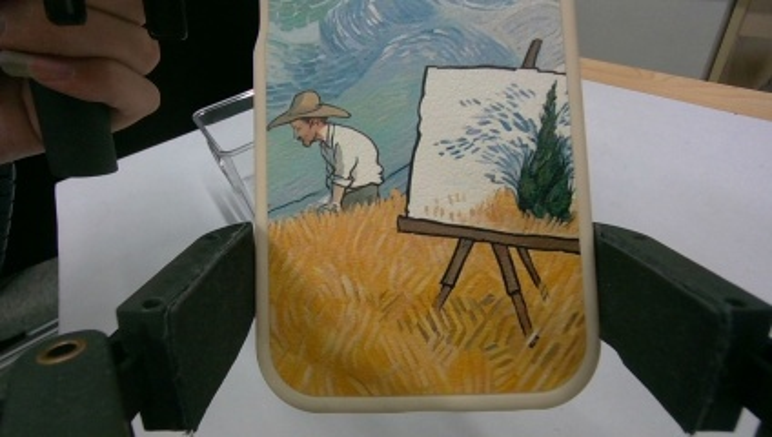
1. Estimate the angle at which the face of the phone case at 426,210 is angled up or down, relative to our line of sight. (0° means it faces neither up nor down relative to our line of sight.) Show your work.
Normal (right, down, forward): x=-0.03, y=-0.11, z=-0.99
Result: 7° up
